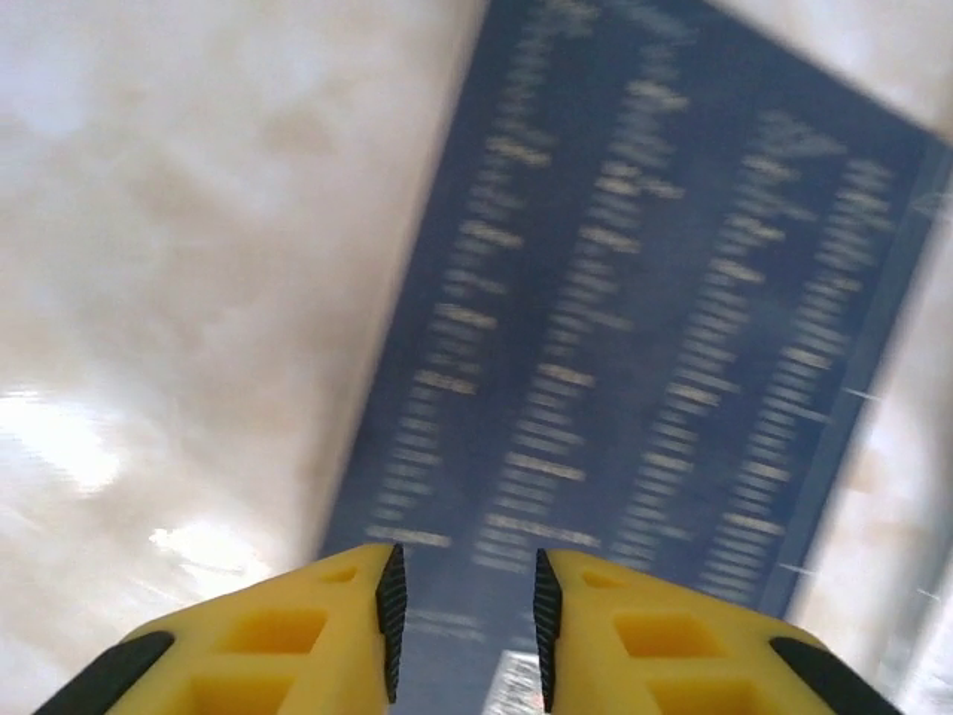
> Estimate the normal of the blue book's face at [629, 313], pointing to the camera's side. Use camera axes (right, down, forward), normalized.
x=0.29, y=0.14, z=-0.95
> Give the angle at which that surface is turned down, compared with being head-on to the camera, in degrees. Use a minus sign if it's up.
5
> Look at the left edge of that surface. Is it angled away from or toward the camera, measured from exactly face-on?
Toward the camera.
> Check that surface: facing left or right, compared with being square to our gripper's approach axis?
Right.
